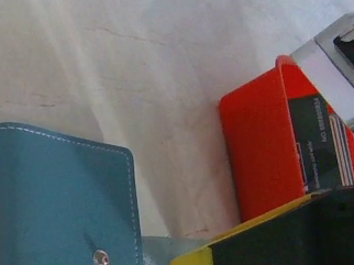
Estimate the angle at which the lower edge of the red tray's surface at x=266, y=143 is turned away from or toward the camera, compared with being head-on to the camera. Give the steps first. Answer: Normal (right, down, forward): x=-0.70, y=0.02, z=-0.72
Result: Away from the camera by 2°
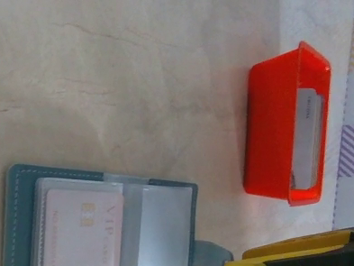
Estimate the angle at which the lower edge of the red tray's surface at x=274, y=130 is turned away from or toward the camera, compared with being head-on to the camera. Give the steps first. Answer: Normal (right, down, forward): x=-0.71, y=-0.08, z=-0.70
Result: Toward the camera by 6°
